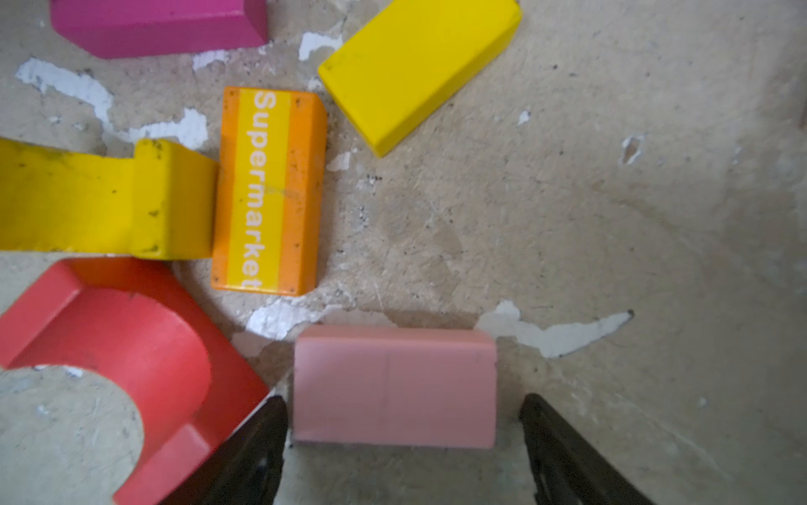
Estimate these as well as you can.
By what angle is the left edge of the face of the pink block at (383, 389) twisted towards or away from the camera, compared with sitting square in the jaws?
2 degrees away.
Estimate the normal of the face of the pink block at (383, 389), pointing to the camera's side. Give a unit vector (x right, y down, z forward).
(-0.01, 0.01, -1.00)
